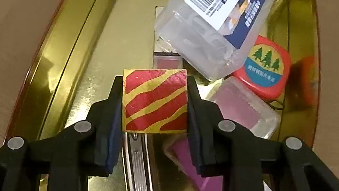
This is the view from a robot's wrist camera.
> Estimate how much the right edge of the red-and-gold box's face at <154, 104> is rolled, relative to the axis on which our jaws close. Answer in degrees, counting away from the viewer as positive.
-2
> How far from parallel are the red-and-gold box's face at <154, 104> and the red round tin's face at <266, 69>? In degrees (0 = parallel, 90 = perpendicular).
10 degrees.
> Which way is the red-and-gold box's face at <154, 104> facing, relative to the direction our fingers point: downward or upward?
Upward.
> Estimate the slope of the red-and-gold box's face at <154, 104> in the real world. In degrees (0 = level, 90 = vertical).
9 degrees.
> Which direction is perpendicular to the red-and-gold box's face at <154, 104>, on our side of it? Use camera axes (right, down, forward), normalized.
x=0.04, y=-0.02, z=-1.00
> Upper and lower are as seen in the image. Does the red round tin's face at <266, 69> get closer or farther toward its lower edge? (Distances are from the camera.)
Closer.
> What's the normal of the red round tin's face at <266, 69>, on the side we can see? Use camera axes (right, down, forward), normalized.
x=0.05, y=-0.19, z=-0.98
